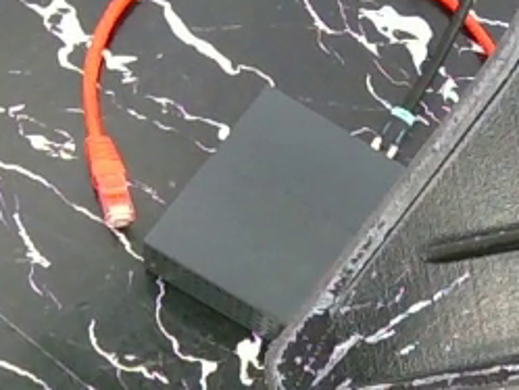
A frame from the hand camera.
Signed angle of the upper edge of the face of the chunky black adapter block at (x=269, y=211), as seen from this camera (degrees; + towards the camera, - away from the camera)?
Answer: -31
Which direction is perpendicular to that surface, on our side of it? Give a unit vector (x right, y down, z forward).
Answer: x=0.11, y=-0.53, z=-0.84
